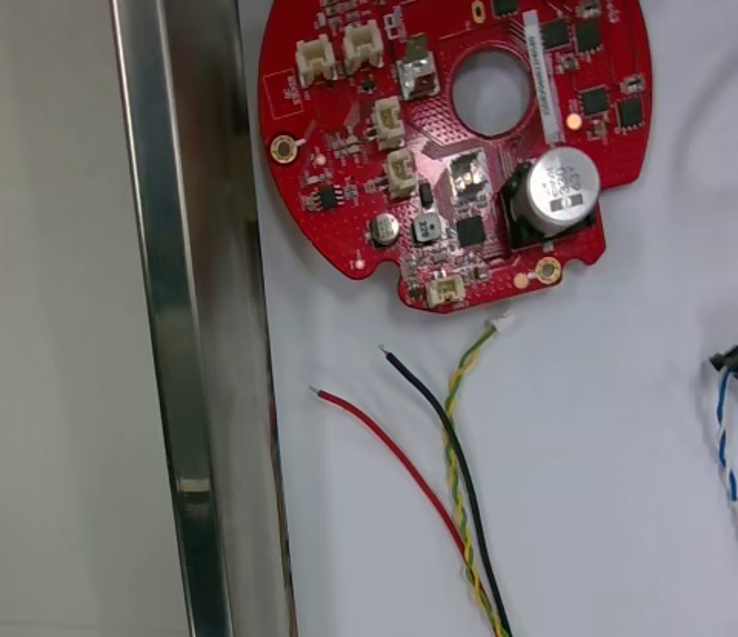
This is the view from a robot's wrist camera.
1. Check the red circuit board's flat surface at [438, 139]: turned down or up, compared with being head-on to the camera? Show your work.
Normal (right, down, forward): (0.03, -0.07, -1.00)
Result: Up
